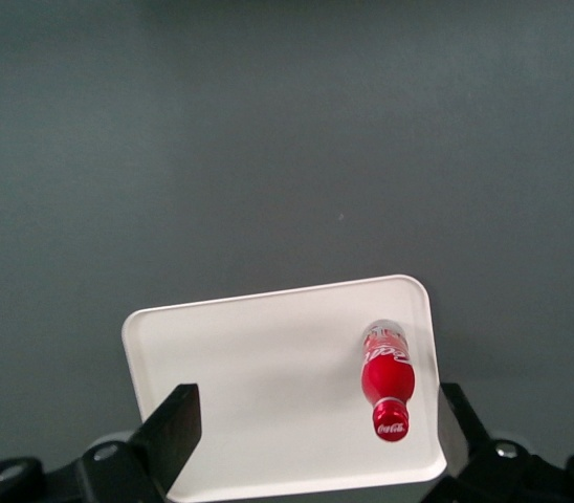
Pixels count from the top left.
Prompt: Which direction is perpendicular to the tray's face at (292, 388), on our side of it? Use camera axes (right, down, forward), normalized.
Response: [-0.19, 0.12, -0.97]

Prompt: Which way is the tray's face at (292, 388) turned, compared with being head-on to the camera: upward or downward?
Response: Down.

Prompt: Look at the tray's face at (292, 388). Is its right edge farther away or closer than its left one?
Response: Closer.

